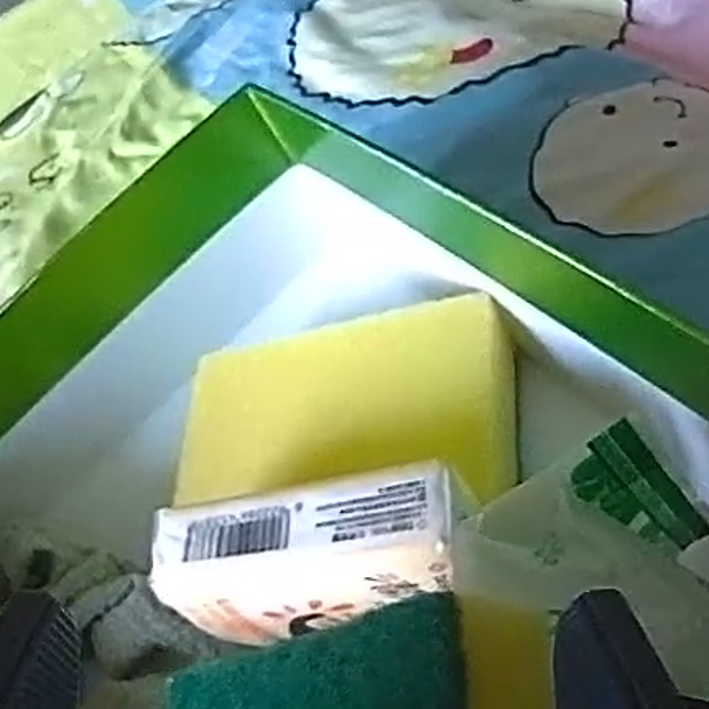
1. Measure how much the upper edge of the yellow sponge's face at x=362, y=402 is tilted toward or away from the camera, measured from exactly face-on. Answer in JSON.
{"direction": "away", "degrees": 33}
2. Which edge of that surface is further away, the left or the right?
left
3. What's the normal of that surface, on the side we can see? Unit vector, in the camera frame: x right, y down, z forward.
x=-0.42, y=-0.53, z=-0.74
